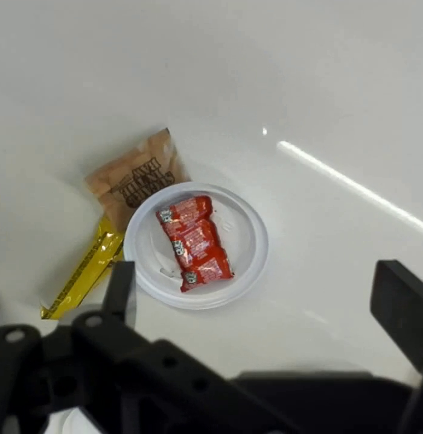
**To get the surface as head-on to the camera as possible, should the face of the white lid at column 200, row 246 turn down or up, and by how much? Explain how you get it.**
Normal (right, down, forward): [0.16, 0.34, -0.92]
Result: Turn it up by 24 deg.

